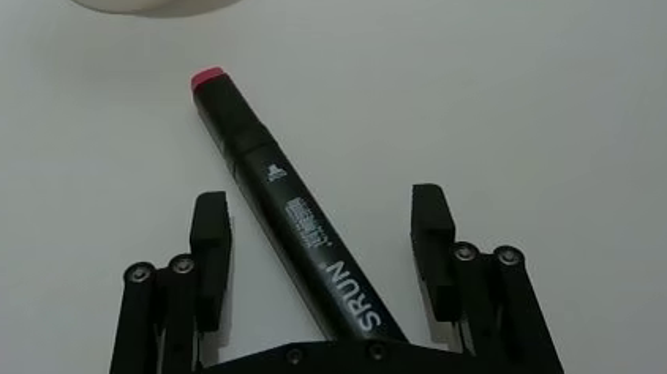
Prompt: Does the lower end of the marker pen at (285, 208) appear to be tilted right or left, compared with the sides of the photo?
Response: Right.

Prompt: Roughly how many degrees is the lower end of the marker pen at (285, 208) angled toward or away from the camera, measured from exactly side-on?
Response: Toward by 32°.

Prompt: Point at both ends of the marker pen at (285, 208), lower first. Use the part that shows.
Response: (379, 359) and (201, 72)

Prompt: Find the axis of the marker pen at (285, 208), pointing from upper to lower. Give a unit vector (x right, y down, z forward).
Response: (0.51, 0.71, -0.48)

